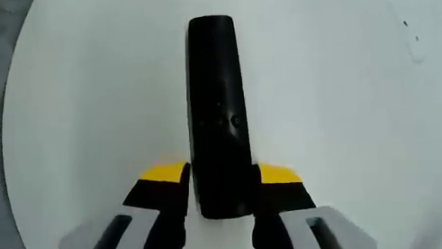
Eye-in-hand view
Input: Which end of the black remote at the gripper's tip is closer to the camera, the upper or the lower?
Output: Lower
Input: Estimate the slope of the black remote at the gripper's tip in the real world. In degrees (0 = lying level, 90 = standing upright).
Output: 5 degrees
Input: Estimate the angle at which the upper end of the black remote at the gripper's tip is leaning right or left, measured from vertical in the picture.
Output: Left by 4 degrees
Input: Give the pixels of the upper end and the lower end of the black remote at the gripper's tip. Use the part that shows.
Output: (210, 16) and (226, 218)
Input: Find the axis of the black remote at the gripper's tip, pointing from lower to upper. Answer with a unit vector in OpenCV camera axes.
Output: [-0.08, -0.99, 0.15]
